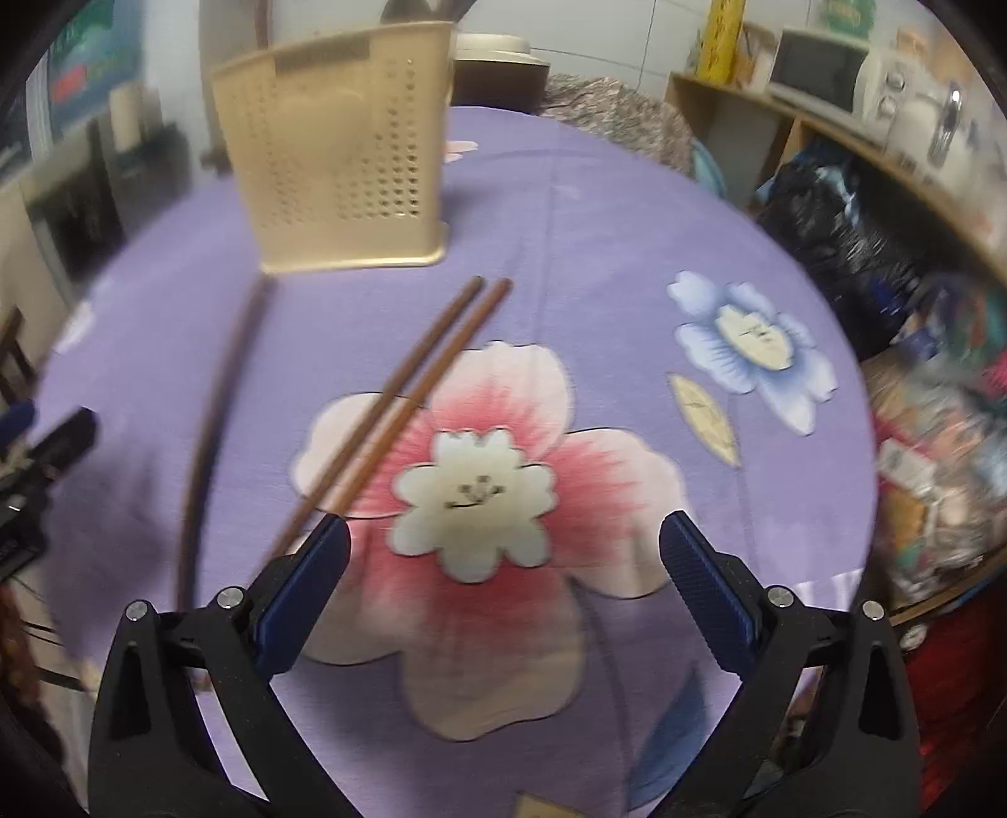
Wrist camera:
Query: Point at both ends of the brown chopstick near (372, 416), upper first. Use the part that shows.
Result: (482, 278) and (274, 561)
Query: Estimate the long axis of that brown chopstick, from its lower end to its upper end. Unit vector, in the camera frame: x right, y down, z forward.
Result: x=0.39, y=-0.72, z=0.57
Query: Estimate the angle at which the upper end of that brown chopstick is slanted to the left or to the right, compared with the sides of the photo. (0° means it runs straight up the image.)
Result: 36 degrees to the right
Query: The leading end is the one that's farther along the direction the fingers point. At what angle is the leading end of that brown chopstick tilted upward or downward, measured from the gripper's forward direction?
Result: 36 degrees upward
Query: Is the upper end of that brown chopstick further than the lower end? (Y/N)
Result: Y
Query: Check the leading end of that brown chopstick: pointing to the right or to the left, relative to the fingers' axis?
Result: to the right
